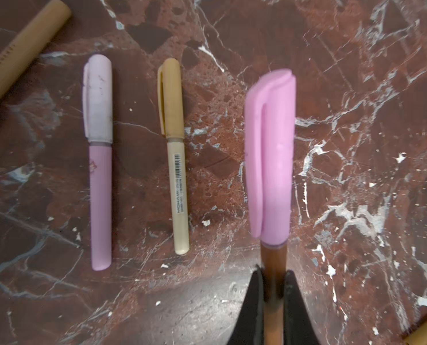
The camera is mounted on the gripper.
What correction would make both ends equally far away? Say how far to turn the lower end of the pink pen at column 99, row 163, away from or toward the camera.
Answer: Turn it 4 deg away from the camera.
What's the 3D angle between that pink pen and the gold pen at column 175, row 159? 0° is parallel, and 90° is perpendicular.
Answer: 4 deg.
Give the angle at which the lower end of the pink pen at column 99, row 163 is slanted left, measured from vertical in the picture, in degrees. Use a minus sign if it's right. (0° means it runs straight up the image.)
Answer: -1
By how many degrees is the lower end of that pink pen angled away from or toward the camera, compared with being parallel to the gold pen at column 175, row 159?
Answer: 3 deg away.
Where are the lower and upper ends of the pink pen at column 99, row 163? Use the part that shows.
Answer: column 102, row 269 and column 97, row 53
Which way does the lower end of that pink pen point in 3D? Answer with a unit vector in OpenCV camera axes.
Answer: x=0.03, y=1.00, z=-0.02
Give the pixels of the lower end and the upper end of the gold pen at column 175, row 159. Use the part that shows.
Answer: column 183, row 254 and column 167, row 57
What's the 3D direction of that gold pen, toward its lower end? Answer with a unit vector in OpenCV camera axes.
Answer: x=0.09, y=0.99, z=-0.05
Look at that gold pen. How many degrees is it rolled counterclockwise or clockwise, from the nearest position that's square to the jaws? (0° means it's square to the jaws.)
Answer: 6 deg counterclockwise.
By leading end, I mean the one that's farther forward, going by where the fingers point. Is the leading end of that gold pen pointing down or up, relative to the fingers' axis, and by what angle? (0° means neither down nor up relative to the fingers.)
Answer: 62 deg up.
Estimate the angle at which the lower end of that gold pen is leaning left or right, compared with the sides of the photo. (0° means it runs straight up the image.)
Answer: 5 deg right.
